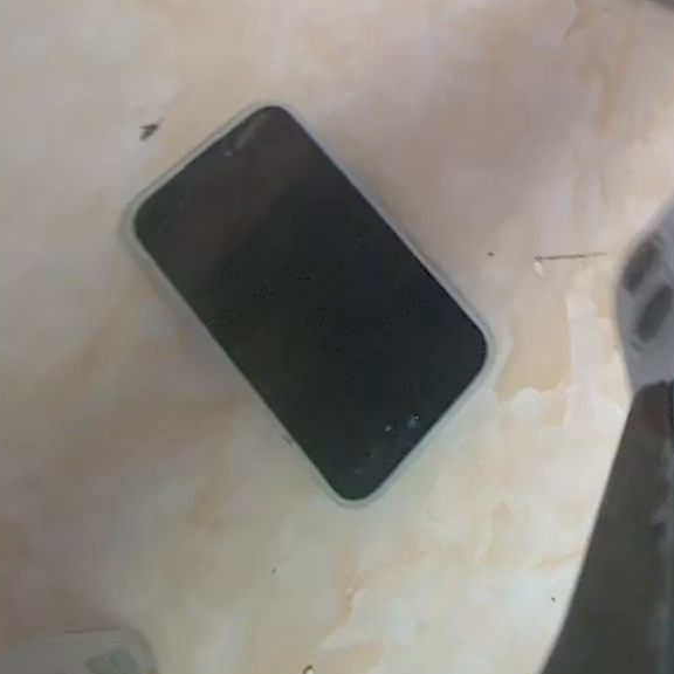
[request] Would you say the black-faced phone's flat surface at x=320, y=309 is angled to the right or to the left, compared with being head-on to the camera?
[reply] left
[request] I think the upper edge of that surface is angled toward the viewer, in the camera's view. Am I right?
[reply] no
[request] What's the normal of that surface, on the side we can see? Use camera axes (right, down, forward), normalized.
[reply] x=-0.24, y=-0.13, z=-0.96
